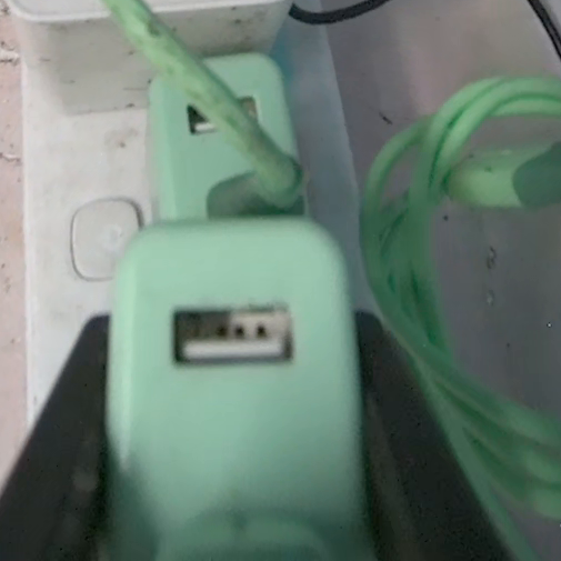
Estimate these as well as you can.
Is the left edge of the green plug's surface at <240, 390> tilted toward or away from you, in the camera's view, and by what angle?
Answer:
5° toward me.
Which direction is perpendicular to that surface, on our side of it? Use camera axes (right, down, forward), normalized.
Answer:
x=0.13, y=-0.07, z=-0.99
